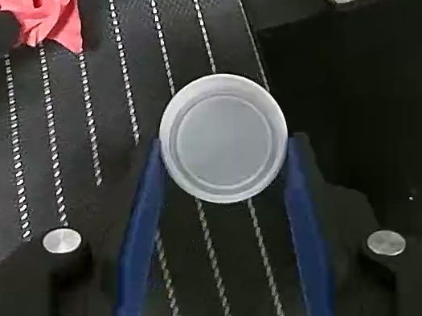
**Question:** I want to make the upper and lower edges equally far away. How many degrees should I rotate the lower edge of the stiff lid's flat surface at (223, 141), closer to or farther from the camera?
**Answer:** 0 degrees

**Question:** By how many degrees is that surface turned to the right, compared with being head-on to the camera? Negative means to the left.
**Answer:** -6

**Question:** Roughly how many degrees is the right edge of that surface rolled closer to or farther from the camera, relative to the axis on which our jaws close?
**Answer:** closer to the camera by 7 degrees

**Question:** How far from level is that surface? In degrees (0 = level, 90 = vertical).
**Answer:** 15 degrees

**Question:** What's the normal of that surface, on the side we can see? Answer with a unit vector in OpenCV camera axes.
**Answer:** x=-0.13, y=0.04, z=-0.99

